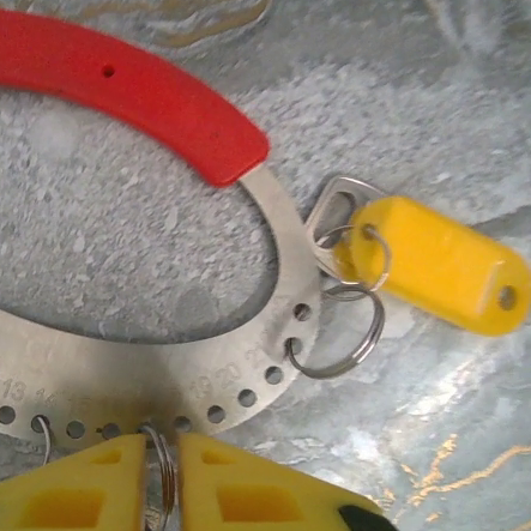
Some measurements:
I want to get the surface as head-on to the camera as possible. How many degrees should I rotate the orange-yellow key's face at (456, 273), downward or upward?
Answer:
turn it down by 1°
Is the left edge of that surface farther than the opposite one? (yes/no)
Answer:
no
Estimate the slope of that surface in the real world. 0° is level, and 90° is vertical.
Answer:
4°
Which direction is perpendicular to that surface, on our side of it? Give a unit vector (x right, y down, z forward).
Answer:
(0.31, -0.03, -0.95)
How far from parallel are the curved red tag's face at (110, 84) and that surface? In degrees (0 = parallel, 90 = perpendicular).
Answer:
4°
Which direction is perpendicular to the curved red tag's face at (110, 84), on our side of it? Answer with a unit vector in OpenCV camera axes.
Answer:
(0.24, -0.03, -0.97)
